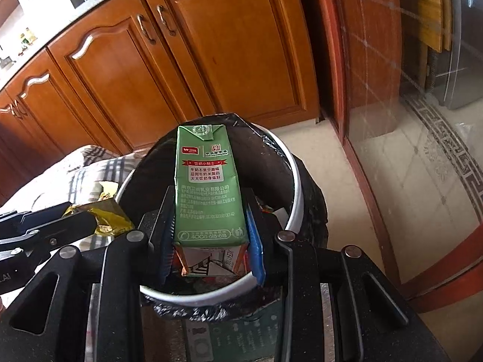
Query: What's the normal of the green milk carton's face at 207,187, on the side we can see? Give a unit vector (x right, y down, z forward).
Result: x=0.09, y=-0.62, z=-0.78
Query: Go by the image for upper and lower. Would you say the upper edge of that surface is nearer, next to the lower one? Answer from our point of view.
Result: no
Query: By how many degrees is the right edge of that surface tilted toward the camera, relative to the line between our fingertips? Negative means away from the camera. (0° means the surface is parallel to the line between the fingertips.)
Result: 1
